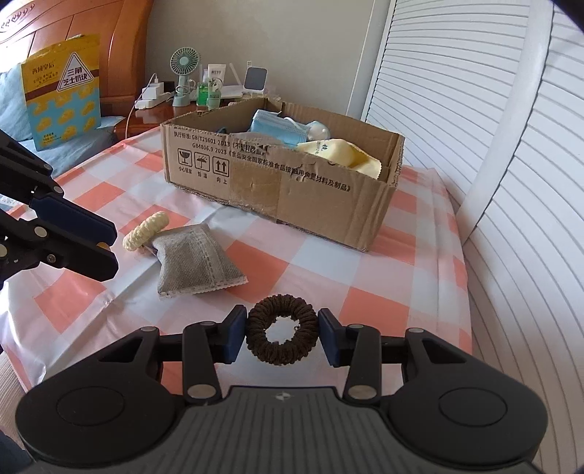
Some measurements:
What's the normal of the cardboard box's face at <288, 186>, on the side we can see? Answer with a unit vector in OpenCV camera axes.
x=-0.37, y=0.54, z=-0.75
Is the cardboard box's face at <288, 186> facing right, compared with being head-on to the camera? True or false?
false
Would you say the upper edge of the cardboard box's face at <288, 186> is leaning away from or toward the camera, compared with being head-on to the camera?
toward the camera
